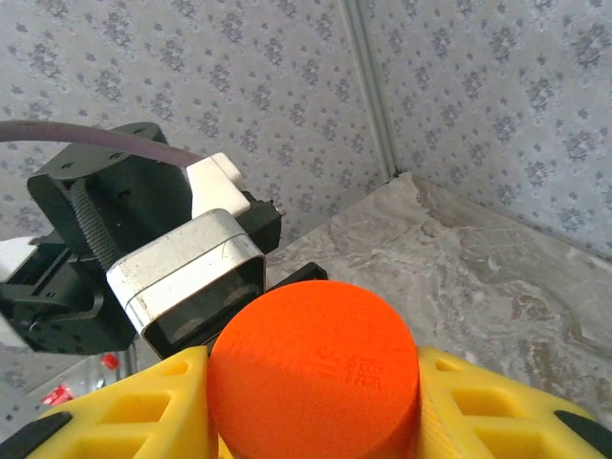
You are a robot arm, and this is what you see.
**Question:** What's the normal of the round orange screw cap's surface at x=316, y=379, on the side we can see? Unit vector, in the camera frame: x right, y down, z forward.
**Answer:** (-0.07, -0.73, -0.69)

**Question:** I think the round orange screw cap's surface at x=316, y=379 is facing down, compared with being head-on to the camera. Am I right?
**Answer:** No.

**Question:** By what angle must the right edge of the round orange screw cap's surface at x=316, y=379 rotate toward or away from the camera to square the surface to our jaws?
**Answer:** Turn it 3° away from the camera.

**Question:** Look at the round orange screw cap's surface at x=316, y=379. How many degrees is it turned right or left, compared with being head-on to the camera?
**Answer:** 3° left.

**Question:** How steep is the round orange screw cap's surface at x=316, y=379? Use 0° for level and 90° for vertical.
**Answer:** 16°.

